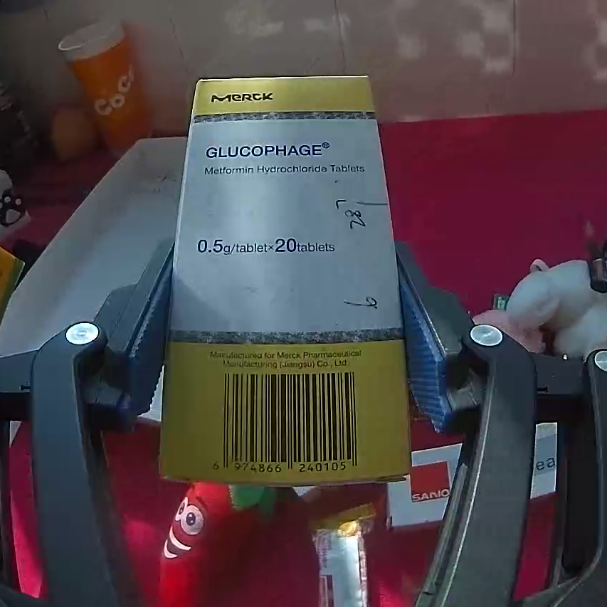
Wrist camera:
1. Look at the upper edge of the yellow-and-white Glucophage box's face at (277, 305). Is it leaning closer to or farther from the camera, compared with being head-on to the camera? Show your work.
Normal (right, down, forward): x=0.02, y=-0.28, z=-0.96
Result: Farther from the camera
